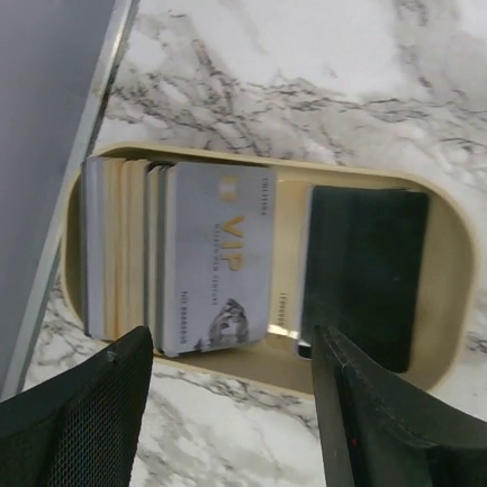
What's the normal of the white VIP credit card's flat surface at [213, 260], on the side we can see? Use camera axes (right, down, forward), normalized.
x=0.53, y=0.11, z=-0.84
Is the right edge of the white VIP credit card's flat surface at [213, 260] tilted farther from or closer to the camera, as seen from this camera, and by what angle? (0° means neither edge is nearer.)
Farther by 29 degrees.
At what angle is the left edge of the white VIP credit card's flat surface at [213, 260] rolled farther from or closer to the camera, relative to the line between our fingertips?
Closer by 33 degrees.
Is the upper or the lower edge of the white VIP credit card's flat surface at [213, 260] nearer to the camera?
Upper.
